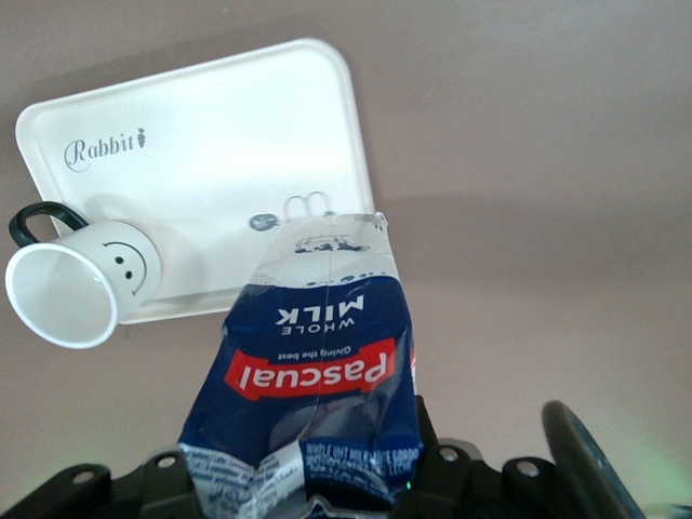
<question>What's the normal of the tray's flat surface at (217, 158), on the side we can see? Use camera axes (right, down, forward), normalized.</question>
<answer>x=-0.11, y=0.37, z=-0.92</answer>
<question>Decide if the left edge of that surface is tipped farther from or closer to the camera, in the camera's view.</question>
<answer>Farther</answer>
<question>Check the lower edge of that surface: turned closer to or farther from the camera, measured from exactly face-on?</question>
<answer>Farther</answer>
